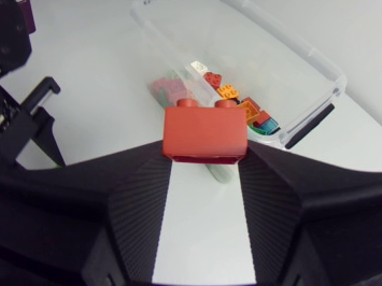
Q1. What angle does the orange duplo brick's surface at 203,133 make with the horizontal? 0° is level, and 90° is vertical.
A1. 24°

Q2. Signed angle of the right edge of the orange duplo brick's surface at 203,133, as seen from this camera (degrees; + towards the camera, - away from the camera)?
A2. 3

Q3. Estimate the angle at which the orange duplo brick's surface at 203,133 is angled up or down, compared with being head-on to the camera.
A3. Up by 11°

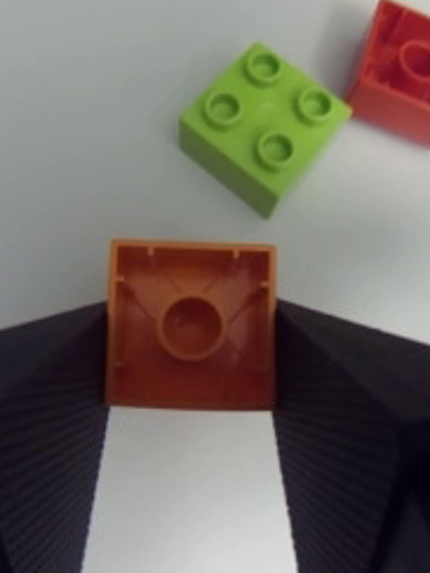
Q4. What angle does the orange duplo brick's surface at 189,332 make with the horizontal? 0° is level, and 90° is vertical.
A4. 12°

